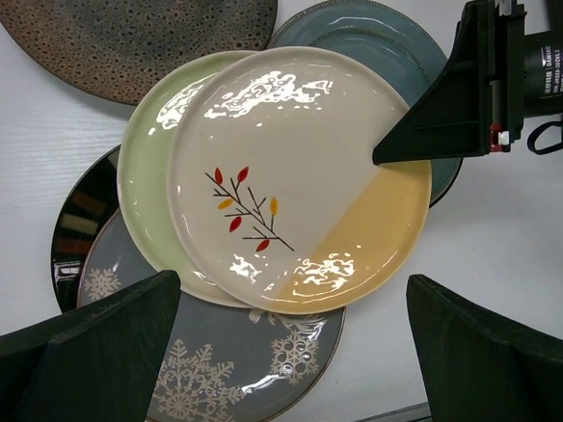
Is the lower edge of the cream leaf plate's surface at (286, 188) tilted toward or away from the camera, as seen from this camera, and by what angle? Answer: toward by 5°
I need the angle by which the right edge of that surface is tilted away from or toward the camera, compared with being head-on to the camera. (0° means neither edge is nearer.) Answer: away by 4°
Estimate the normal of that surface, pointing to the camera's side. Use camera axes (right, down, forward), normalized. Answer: [0.06, -0.03, -1.00]
